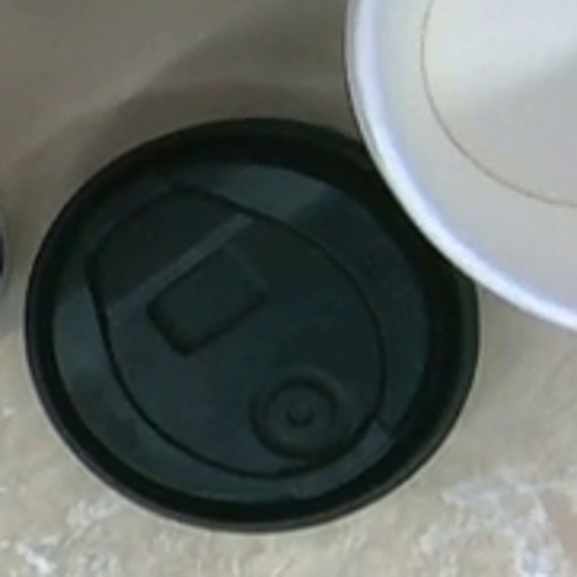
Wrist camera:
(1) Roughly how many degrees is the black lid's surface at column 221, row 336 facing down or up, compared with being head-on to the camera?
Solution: down by 4 degrees
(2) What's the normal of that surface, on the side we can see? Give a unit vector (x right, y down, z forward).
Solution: (0.02, 0.04, -1.00)
